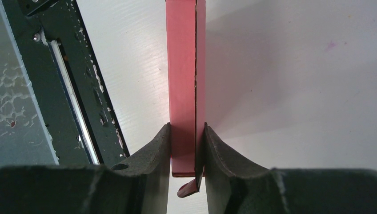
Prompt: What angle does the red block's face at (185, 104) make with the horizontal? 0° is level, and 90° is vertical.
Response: 1 deg

